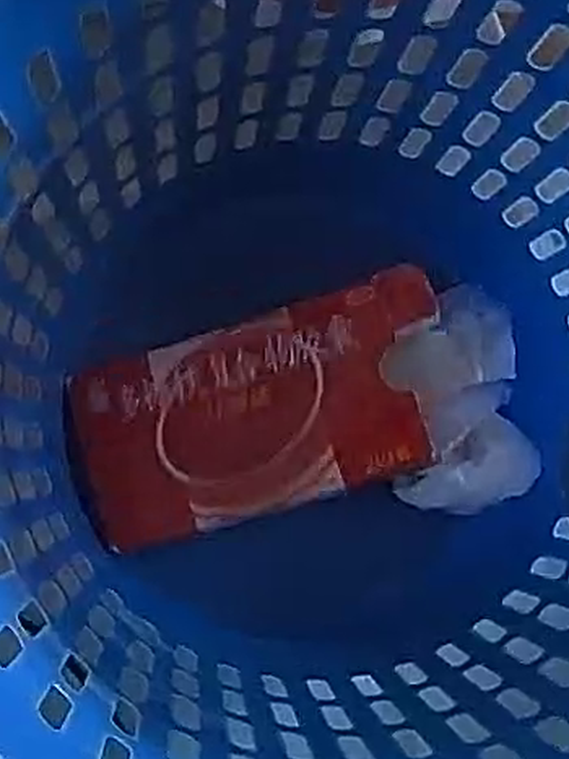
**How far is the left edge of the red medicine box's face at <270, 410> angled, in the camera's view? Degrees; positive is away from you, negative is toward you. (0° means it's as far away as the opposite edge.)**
8

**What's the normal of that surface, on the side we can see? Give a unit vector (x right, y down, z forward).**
[-0.12, 0.00, -0.99]

